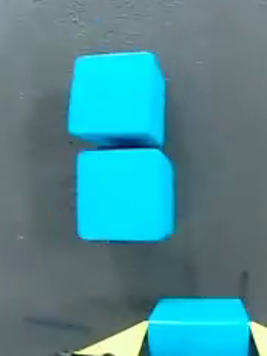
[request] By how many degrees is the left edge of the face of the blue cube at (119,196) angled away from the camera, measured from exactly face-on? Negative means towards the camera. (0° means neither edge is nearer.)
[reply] 15
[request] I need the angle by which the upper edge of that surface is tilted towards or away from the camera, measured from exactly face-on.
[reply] 2° away
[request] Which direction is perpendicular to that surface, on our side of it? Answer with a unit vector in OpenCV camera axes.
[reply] (-0.23, -0.09, -0.97)
